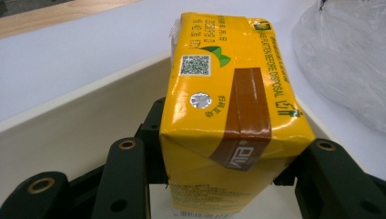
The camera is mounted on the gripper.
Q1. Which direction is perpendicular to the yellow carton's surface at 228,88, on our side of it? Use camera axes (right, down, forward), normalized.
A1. (0.06, -0.54, -0.84)

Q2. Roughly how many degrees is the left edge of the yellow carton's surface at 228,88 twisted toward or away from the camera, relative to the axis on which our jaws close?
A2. 3° toward

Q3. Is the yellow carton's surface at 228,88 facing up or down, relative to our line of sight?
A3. Up

